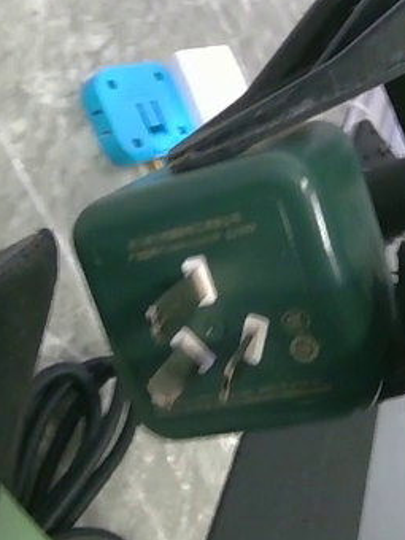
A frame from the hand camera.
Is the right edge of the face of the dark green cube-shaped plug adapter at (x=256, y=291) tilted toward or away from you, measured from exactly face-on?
Toward me.
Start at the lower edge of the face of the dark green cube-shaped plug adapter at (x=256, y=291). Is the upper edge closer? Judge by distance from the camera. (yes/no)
Yes.
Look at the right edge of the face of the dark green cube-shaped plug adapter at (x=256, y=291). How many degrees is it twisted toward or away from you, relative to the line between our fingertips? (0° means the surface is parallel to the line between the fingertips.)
12° toward me.
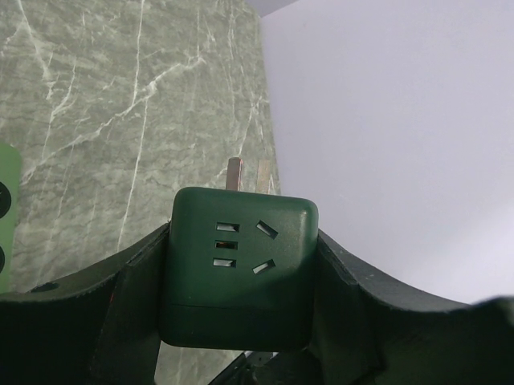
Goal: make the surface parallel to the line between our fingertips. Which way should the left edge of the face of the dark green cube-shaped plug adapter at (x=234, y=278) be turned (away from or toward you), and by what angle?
Turn it 7° away from me.
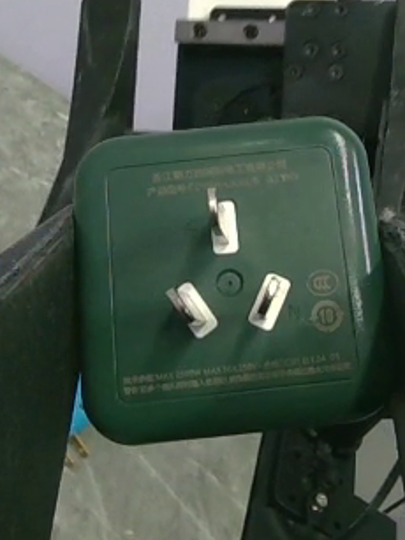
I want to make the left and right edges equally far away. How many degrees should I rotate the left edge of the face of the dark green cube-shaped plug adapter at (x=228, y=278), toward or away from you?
Turn it 4° toward me.
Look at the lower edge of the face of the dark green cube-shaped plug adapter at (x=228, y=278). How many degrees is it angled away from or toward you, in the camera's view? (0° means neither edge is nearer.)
2° toward me.
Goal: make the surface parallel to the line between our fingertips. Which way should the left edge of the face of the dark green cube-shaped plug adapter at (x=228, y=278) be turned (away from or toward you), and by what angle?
0°.
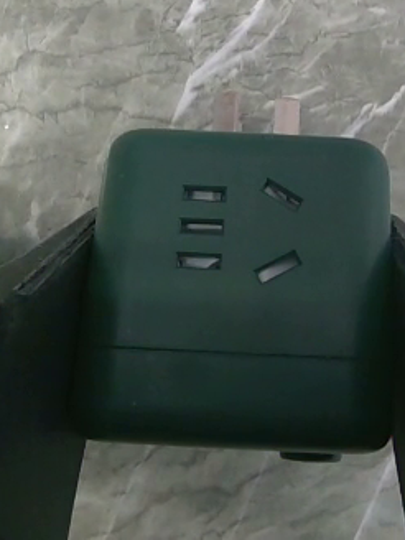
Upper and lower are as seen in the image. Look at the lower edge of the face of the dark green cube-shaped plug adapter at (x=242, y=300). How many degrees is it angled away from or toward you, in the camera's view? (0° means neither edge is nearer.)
6° toward me.
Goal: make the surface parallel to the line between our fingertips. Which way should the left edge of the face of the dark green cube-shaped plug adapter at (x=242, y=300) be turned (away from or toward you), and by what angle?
Turn it 4° away from me.
